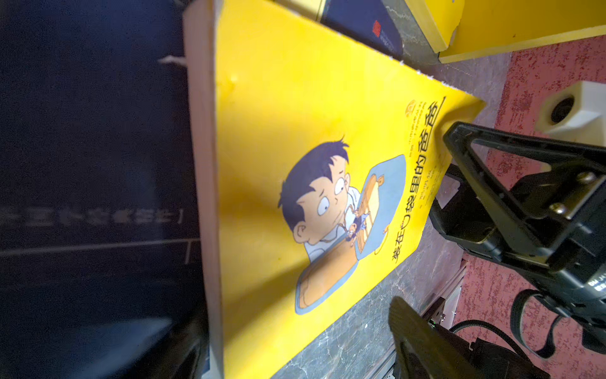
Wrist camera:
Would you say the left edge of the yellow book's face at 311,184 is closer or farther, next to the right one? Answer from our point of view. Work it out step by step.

Normal (right, down, forward): x=0.64, y=0.33, z=-0.69
Result: Closer

